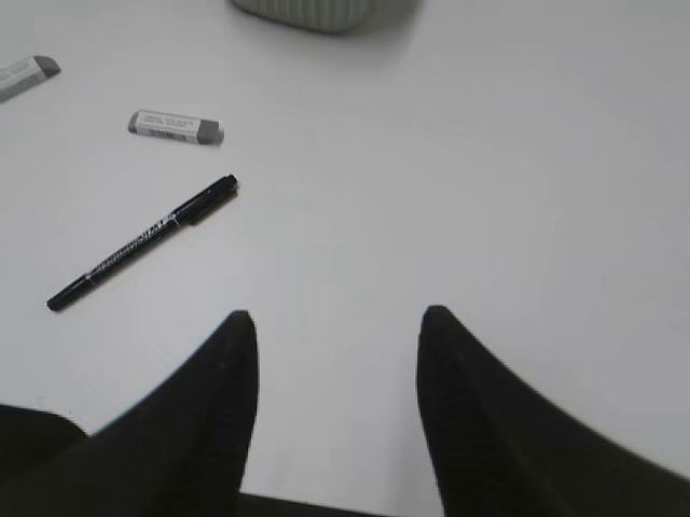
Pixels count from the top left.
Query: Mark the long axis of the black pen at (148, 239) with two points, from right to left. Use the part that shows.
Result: (236, 180) and (48, 307)
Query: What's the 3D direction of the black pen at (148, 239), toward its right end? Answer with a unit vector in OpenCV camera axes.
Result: [0.75, -0.60, 0.27]
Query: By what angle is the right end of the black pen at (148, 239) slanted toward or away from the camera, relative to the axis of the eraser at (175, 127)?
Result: 21° away from the camera
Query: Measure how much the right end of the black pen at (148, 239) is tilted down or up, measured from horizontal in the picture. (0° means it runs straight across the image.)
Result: 34° up
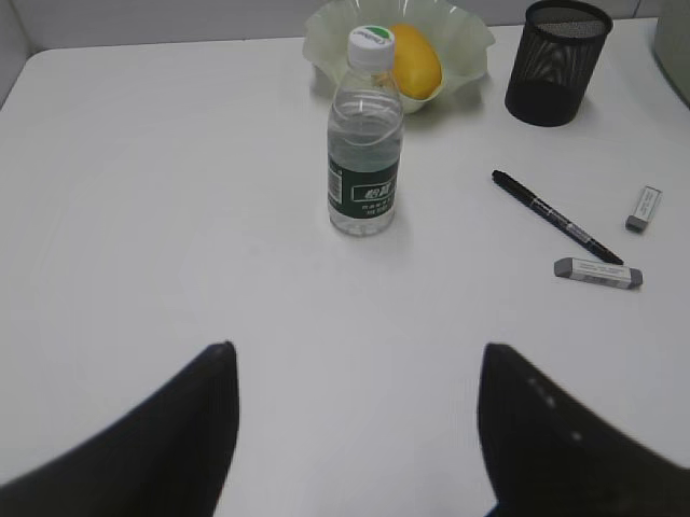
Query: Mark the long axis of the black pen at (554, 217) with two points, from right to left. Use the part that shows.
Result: (621, 265) and (492, 172)
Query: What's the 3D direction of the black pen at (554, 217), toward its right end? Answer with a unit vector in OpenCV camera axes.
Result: [0.61, 0.63, -0.48]
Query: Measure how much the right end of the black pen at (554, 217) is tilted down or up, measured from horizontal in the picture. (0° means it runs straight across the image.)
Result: 36° down
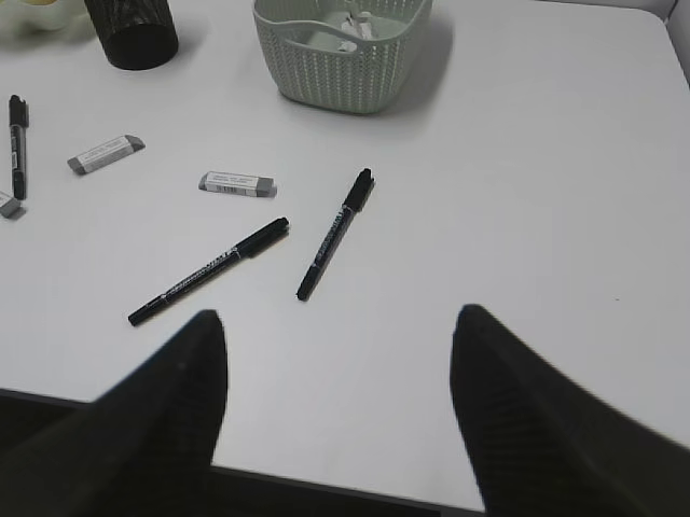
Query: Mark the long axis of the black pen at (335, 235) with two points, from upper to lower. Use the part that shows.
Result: (371, 170) and (299, 299)
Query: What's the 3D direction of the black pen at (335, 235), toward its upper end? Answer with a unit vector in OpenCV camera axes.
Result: [0.40, -0.76, 0.52]
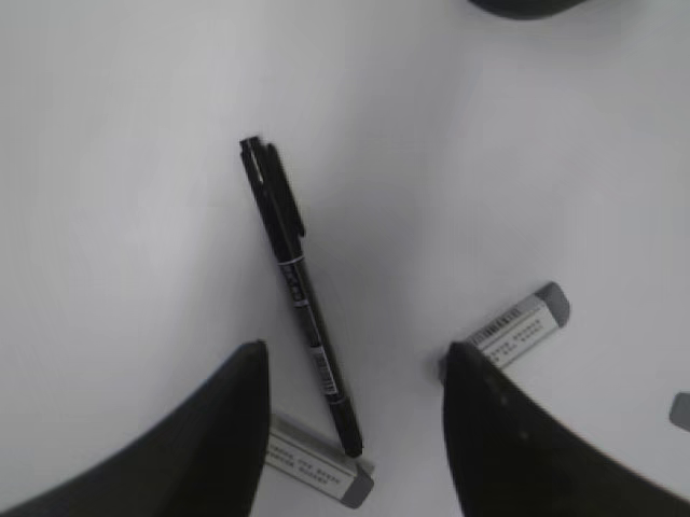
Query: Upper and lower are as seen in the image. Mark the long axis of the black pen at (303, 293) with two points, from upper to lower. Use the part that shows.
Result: (253, 137) and (355, 457)
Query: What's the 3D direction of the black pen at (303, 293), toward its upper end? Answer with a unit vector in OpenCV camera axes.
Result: [-0.27, -0.93, -0.26]
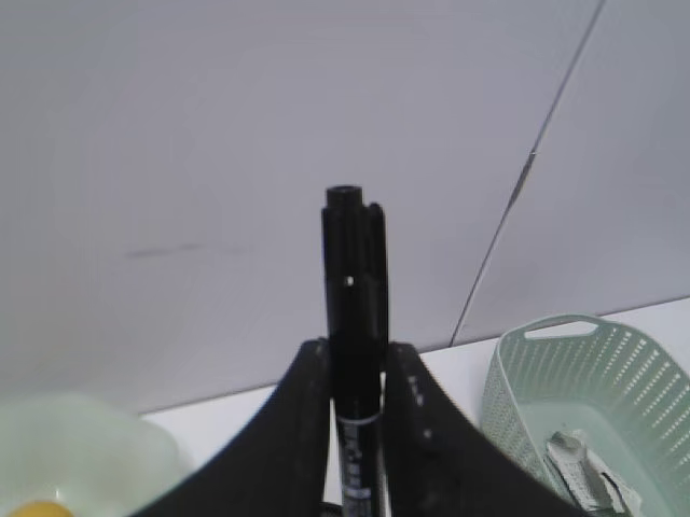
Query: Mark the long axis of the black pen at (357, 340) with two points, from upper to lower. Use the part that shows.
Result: (355, 186) and (359, 516)
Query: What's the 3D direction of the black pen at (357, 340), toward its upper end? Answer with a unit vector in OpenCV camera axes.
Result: [-0.01, -0.97, -0.23]
